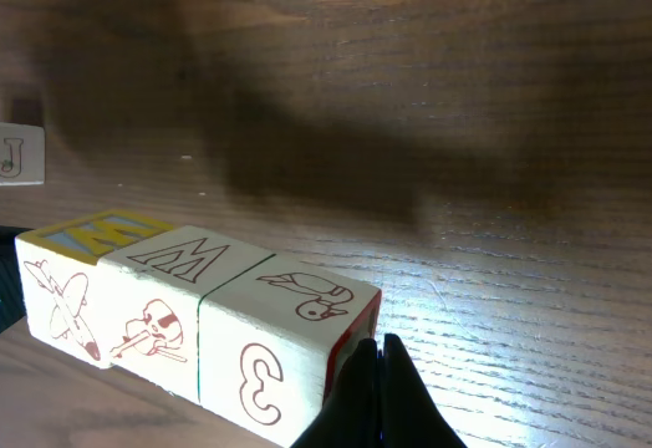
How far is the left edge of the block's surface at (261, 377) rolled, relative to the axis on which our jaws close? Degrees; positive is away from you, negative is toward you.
18

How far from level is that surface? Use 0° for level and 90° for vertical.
6 degrees.

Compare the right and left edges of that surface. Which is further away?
The left edge.

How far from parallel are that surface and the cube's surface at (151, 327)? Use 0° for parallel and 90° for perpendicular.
2 degrees.

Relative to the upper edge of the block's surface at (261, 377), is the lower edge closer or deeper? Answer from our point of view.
Deeper.

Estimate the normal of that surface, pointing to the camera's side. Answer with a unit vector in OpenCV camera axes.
x=-0.41, y=0.23, z=-0.88

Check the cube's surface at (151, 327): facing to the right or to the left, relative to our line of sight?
To the left.

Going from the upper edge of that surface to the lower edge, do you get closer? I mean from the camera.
No.

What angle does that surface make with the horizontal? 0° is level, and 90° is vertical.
5 degrees.

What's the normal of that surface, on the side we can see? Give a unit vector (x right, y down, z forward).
x=-0.44, y=0.20, z=-0.88

